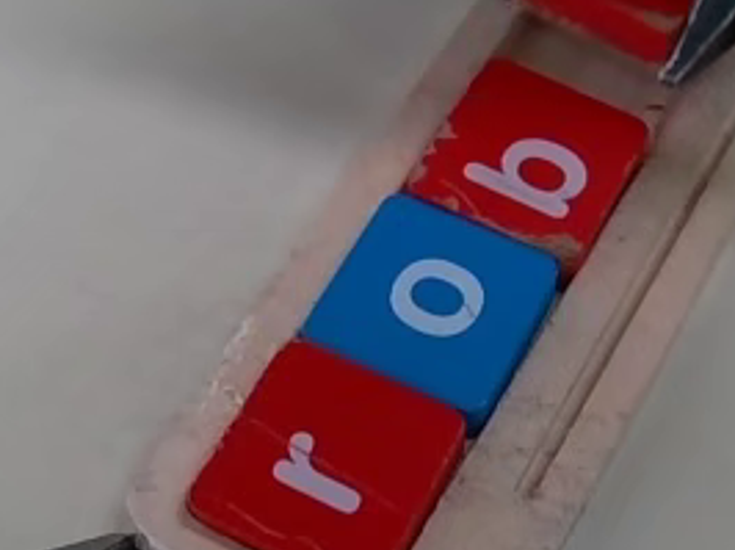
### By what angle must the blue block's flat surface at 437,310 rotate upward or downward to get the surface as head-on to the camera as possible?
Turn it 32° down

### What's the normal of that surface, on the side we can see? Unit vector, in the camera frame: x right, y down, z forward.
x=-0.03, y=-0.56, z=-0.83

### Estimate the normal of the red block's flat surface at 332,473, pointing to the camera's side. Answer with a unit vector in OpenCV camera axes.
x=-0.06, y=-0.53, z=-0.84

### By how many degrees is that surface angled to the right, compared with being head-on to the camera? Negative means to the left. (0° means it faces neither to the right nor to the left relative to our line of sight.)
-6

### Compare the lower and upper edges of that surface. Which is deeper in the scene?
Upper

